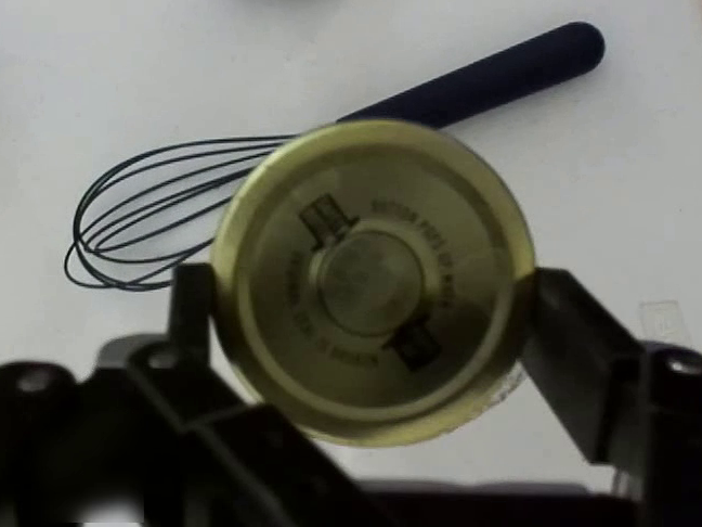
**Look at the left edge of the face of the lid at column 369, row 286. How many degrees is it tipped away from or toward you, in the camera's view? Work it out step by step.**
Normal (right, down, forward): [0.07, 0.04, -1.00]
Result: 6° toward

